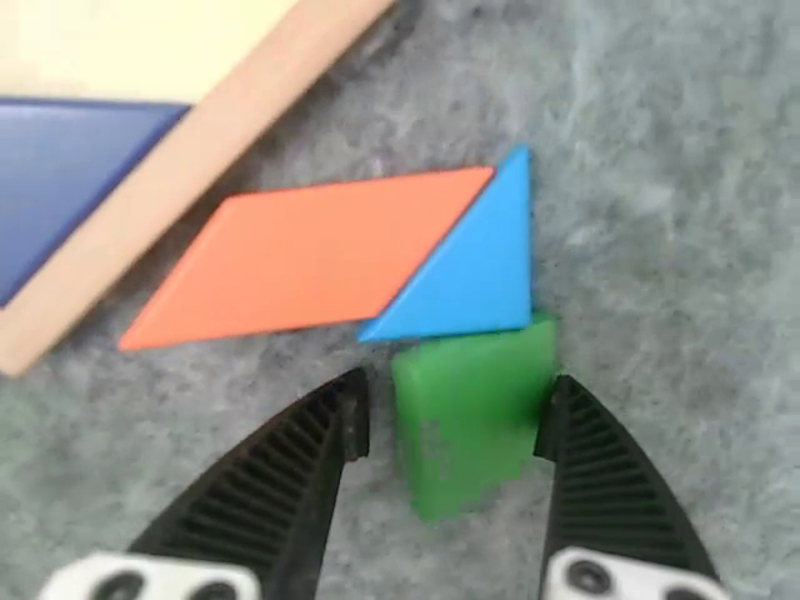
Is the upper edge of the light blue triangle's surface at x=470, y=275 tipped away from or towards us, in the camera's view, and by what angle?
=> towards us by 17°
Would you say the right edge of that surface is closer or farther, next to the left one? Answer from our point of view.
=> farther
